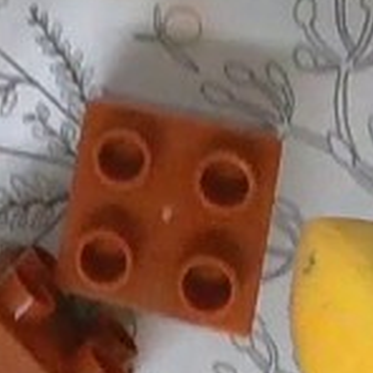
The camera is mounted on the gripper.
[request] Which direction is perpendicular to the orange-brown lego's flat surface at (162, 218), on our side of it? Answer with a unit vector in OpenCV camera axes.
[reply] (-0.02, 0.07, -1.00)
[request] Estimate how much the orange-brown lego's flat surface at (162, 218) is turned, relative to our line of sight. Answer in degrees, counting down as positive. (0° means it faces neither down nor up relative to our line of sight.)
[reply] 6
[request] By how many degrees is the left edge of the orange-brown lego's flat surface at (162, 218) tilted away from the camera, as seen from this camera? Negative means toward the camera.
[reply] 2
